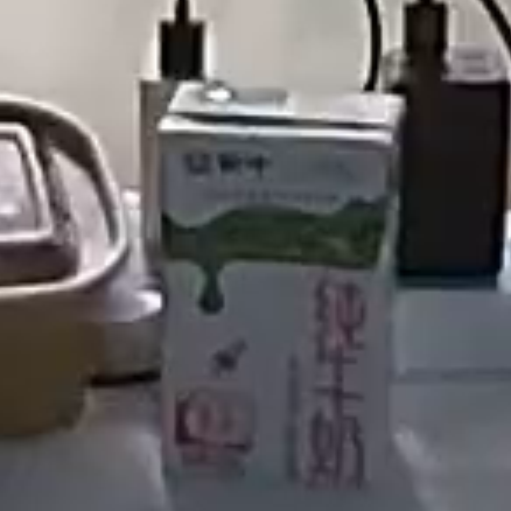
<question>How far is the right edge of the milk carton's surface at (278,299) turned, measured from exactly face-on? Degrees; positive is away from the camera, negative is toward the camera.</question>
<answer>-9</answer>
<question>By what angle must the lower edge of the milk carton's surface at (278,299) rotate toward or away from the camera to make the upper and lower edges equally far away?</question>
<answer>Turn it 23° toward the camera.</answer>
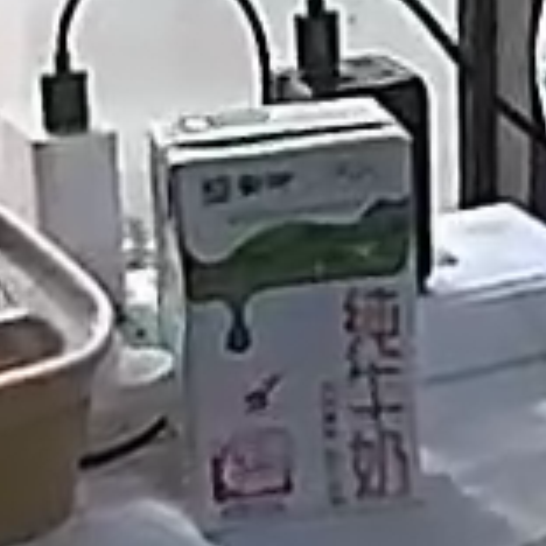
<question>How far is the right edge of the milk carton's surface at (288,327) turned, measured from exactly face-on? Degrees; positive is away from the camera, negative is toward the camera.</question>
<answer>13</answer>
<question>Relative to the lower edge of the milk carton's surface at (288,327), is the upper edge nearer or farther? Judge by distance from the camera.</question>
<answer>Nearer.</answer>
